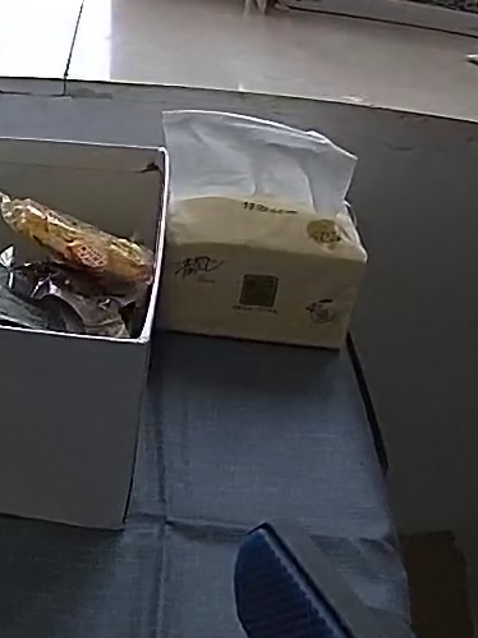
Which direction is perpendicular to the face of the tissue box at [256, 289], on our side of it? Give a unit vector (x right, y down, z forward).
(0.04, 0.57, -0.82)
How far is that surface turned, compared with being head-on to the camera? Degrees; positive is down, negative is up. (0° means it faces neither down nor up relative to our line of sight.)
33
